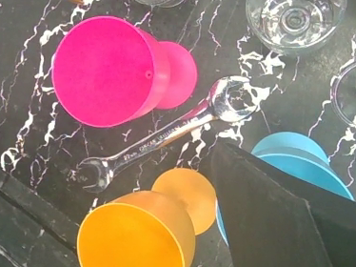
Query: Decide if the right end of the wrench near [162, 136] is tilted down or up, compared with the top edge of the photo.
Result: Up.
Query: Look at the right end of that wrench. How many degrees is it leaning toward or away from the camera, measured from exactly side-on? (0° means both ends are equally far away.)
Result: 19° toward the camera.
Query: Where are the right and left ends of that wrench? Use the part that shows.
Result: [252, 85] and [76, 185]
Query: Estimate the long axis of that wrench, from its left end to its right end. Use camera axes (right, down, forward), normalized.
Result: (0.83, -0.48, -0.28)
